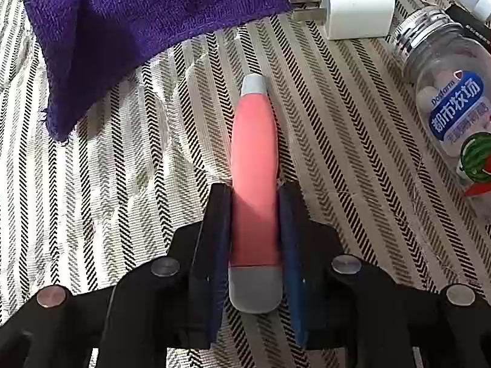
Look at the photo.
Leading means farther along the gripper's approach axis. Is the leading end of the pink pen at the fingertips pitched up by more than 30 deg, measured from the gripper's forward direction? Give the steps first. Ends: upper (x=253, y=74); lower (x=255, y=314)
Axis, lower to upper (right, down, forward): (0.00, -0.93, 0.36)
Fingers: (0.02, -0.47, 0.88)
Result: yes
